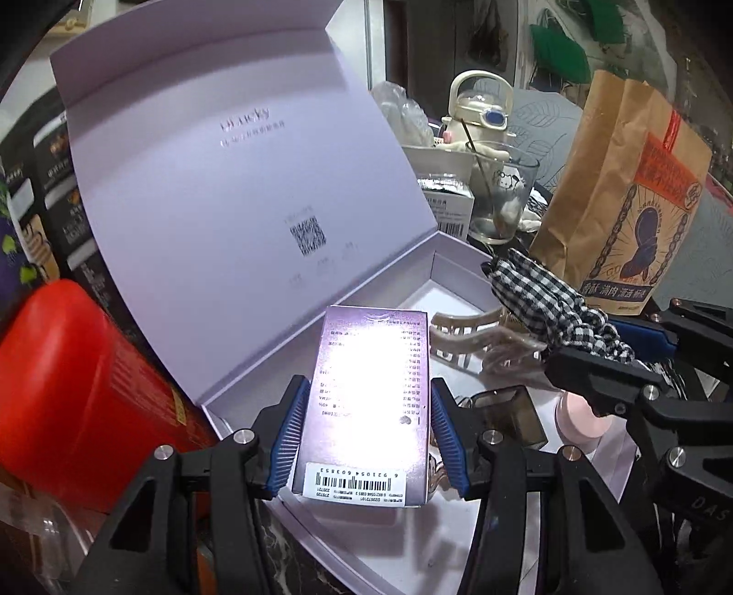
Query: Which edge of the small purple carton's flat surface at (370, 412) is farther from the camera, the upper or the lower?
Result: upper
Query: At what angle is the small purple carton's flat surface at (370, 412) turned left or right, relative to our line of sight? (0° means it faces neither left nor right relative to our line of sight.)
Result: 0 degrees
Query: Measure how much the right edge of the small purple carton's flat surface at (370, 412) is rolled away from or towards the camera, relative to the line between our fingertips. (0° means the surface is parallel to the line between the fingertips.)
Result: towards by 1 degree
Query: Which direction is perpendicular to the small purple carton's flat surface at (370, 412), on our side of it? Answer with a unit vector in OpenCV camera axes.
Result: (-0.01, -0.62, -0.79)
